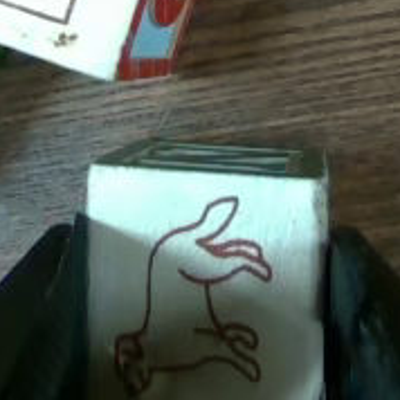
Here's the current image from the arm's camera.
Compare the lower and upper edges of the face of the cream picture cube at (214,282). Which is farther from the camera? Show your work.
Normal (right, down, forward): x=-0.14, y=0.22, z=-0.97
Result: The lower edge
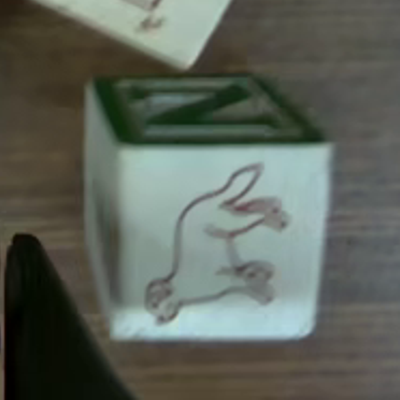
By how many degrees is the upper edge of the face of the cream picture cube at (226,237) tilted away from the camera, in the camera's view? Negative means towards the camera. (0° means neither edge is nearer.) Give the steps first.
Normal (right, down, forward): x=0.23, y=0.45, z=-0.86
Result: -30
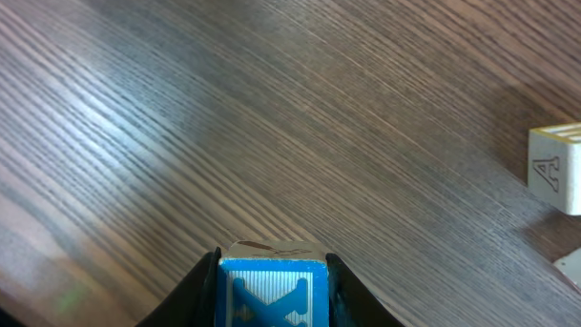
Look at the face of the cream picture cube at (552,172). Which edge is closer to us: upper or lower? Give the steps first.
Normal (right, down, forward): x=-0.97, y=0.11, z=0.21
Result: The upper edge
